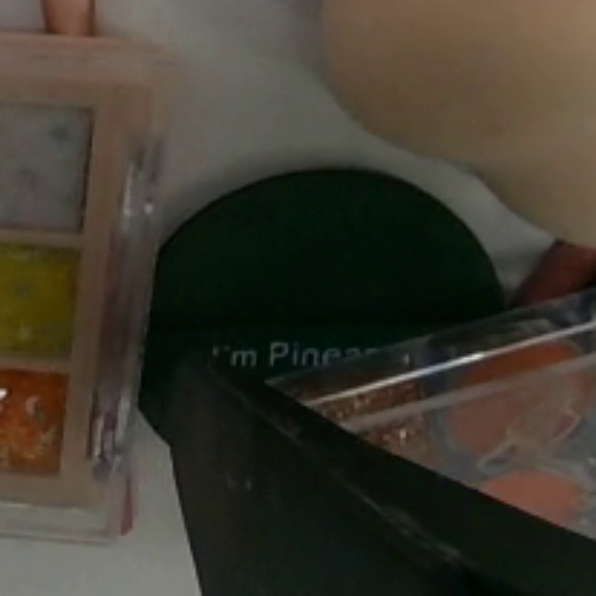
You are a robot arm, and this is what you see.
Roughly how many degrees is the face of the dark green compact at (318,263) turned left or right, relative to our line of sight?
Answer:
12° right.
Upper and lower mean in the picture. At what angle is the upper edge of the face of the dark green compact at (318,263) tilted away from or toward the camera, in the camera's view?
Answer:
15° toward.
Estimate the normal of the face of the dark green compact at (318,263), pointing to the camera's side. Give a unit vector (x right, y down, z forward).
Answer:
x=0.18, y=0.28, z=-0.94
